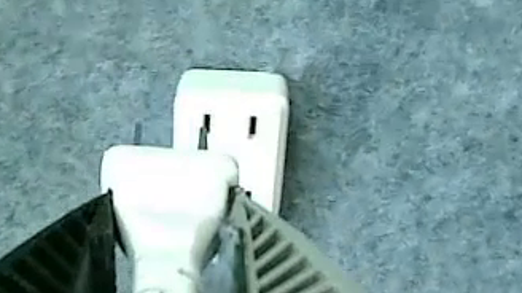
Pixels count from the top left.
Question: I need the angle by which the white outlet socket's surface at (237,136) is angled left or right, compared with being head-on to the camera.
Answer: Right by 1 degree

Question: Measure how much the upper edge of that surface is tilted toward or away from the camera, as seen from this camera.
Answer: Toward by 22 degrees

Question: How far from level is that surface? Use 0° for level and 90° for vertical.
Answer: 2 degrees

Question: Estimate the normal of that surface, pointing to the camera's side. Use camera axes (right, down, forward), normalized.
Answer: (0.04, 0.39, -0.92)

